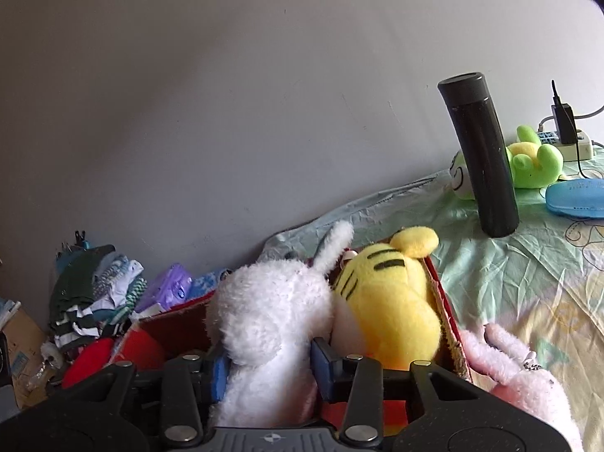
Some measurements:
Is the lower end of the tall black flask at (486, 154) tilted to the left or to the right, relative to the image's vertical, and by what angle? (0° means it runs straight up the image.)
15° right
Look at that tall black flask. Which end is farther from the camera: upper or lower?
Lower
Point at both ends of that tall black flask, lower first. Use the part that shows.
(502, 236) and (458, 75)
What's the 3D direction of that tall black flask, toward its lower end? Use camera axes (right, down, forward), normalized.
[0.46, 0.82, 0.34]
